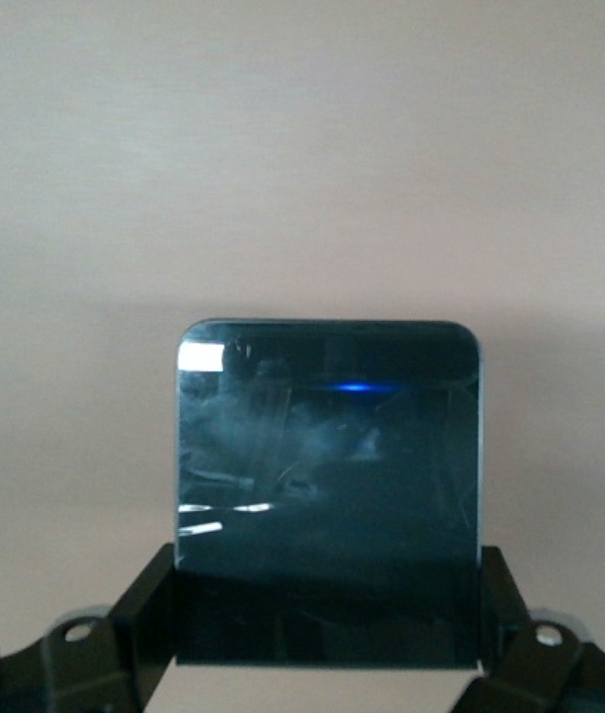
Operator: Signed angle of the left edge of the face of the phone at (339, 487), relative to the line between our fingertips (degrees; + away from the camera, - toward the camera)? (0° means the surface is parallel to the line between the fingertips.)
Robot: -1
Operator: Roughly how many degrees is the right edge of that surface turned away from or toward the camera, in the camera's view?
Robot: 2 degrees toward.
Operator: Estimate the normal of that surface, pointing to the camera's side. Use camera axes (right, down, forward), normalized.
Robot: x=-0.09, y=-0.05, z=-0.99
